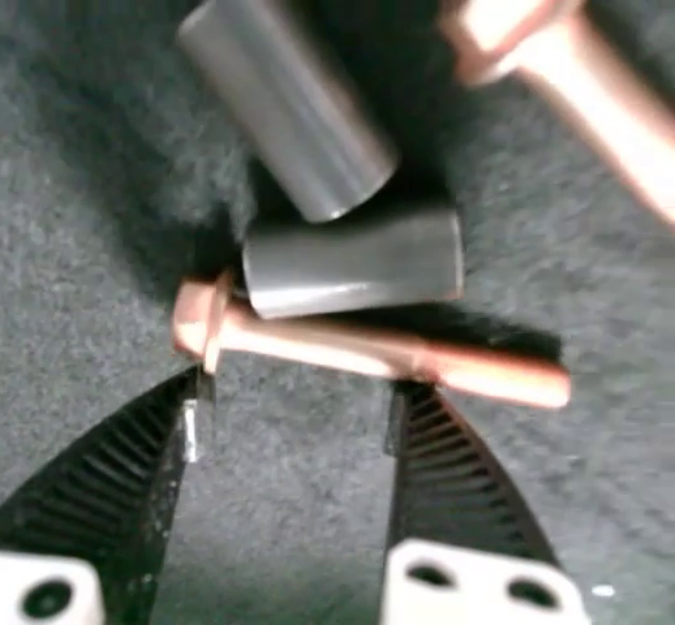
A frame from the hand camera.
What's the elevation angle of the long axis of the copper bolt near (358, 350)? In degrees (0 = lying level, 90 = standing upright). 3°
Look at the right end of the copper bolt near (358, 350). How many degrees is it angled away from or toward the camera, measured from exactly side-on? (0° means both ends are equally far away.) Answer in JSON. {"direction": "away", "degrees": 9}
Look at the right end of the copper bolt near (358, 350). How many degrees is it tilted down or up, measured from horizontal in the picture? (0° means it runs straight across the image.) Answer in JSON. {"direction": "down", "degrees": 10}
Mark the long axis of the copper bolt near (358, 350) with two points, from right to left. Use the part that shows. (572, 387) and (171, 317)
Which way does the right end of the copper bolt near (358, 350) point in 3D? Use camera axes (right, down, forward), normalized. [0.98, 0.17, 0.10]
